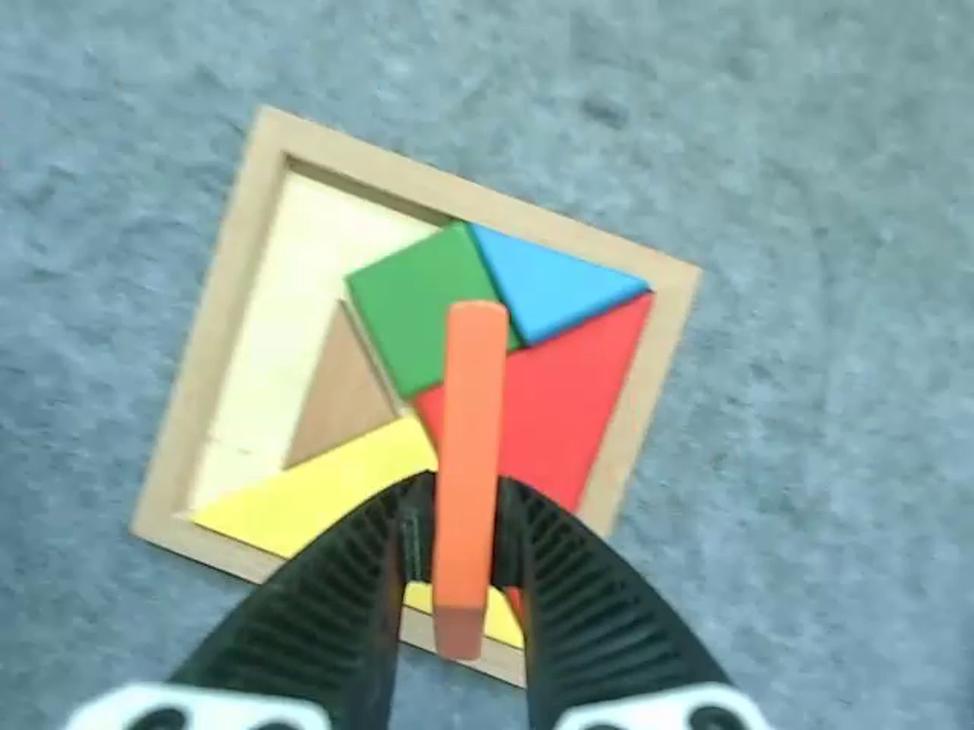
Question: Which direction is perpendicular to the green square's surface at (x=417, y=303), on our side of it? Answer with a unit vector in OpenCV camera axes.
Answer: x=-0.07, y=0.03, z=-1.00

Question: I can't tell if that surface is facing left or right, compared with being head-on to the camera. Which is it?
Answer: Left.

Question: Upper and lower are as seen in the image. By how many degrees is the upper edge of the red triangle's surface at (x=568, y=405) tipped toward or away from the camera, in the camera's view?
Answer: Toward by 7°.

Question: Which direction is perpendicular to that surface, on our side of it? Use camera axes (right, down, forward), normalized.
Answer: x=-0.05, y=0.06, z=-1.00

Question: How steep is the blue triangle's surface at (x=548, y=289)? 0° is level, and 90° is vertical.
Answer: 3°.

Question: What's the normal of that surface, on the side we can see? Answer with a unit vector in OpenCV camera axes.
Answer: x=-0.04, y=0.01, z=-1.00

